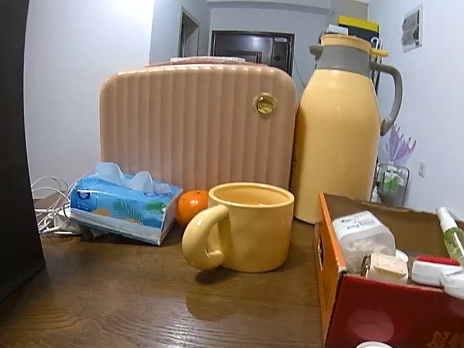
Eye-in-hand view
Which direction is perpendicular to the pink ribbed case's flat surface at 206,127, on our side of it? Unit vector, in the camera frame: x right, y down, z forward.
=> x=-0.08, y=0.20, z=-0.98
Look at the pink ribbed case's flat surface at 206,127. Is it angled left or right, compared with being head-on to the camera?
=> left
